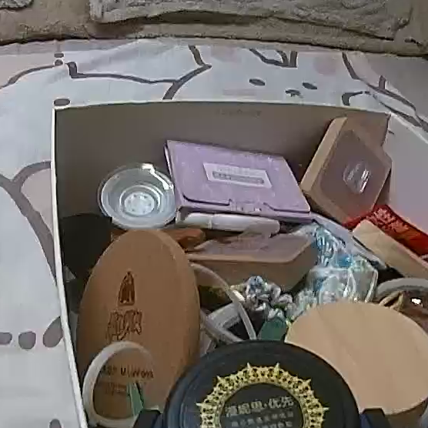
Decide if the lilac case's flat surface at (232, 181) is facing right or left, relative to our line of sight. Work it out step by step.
Normal (right, down, forward): [0.34, -0.68, -0.65]
Result: right
